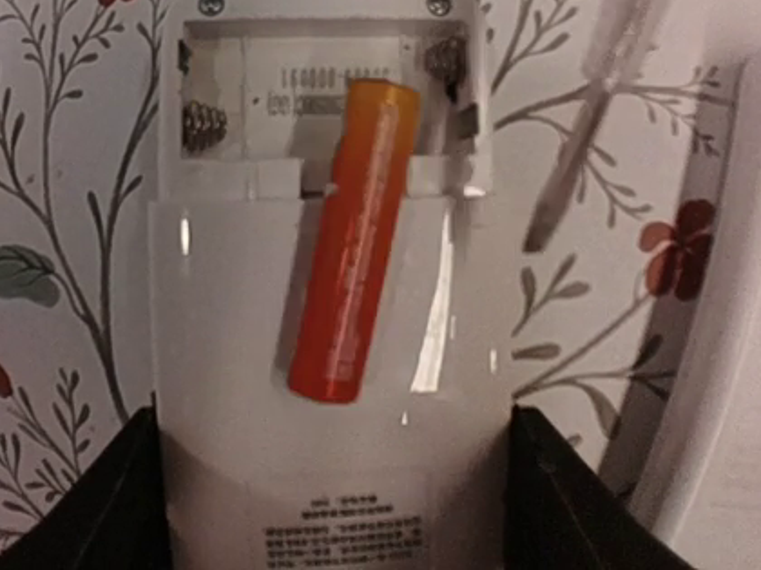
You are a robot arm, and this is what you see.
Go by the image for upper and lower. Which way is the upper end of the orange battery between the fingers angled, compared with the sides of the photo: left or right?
right

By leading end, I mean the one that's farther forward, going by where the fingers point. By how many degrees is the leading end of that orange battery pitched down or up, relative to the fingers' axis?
up by 55°

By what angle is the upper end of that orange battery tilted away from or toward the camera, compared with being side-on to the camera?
0°

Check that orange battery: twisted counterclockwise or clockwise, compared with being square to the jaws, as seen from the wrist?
clockwise

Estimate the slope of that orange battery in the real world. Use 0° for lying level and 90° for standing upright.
3°

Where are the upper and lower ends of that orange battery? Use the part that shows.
x=387, y=81 and x=319, y=401

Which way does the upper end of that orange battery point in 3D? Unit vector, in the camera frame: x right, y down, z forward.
[0.21, -0.98, -0.07]

